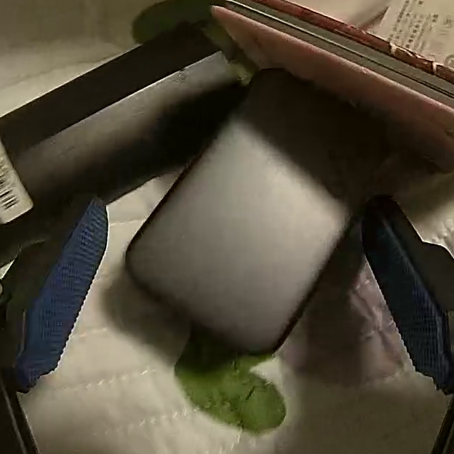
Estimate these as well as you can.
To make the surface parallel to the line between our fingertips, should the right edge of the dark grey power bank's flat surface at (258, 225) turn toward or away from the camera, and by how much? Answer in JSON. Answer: {"turn": "toward", "degrees": 2}
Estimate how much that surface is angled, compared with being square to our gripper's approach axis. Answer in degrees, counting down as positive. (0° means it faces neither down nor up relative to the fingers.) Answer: -39
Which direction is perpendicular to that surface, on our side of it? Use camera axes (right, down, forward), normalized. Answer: (0.03, -0.10, -0.99)
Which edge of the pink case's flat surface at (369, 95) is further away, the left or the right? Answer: left
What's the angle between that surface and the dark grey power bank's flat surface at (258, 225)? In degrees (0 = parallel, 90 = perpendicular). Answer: 78°
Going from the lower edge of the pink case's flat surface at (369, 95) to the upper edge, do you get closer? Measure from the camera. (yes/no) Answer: yes
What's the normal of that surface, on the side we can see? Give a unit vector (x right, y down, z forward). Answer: (-0.50, 0.86, 0.10)
